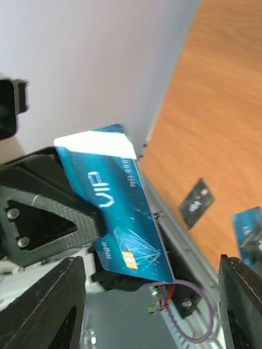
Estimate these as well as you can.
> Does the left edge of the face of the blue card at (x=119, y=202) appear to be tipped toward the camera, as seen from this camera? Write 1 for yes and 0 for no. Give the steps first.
Normal (right, down, forward): (-0.61, 0.38, -0.70)
Result: 0
